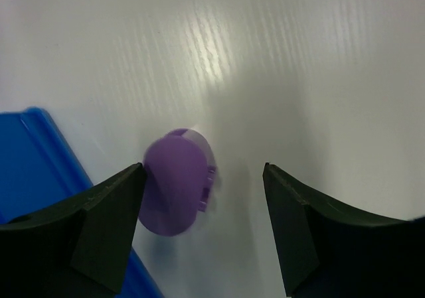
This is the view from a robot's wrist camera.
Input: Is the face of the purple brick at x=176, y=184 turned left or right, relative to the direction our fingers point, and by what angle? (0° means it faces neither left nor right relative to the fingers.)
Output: Left by 3°.
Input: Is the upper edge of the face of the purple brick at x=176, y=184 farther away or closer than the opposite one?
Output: Closer.
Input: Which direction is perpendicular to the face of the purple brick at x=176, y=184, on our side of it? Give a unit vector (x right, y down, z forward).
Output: [-0.05, 0.23, -0.97]
